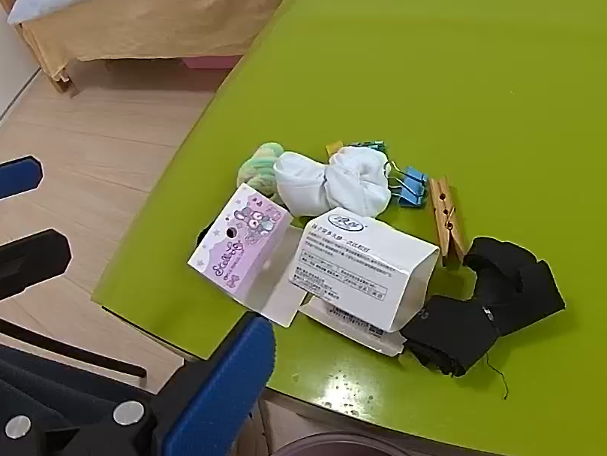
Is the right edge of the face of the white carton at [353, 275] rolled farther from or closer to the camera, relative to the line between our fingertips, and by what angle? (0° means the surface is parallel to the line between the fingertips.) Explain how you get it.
Normal (right, down, forward): x=-0.56, y=-0.14, z=-0.82
Line between the fingertips: x=0.94, y=0.02, z=-0.34
Result: Closer to the camera by 14 degrees.
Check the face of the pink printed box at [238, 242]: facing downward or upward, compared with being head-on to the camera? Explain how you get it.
Normal (right, down, forward): x=0.05, y=-0.34, z=-0.94
Result: Upward.
